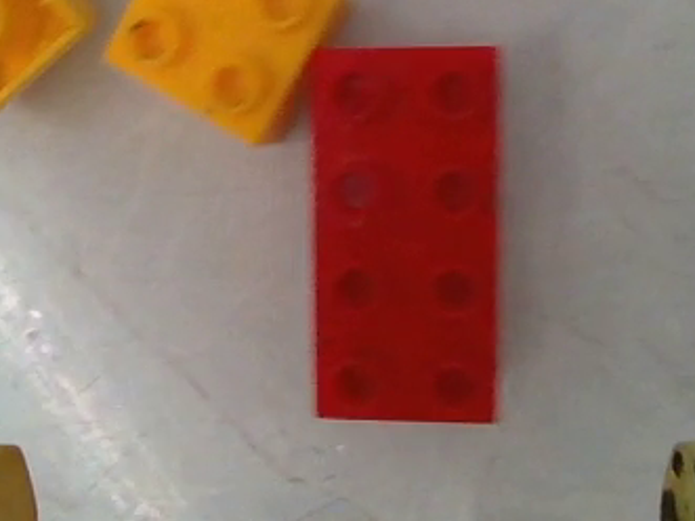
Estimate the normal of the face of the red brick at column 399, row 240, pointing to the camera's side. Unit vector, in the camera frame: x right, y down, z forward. x=-0.15, y=0.10, z=-0.98
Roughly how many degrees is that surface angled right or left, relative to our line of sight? 5 degrees left
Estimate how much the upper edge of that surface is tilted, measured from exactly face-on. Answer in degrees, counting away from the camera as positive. -5
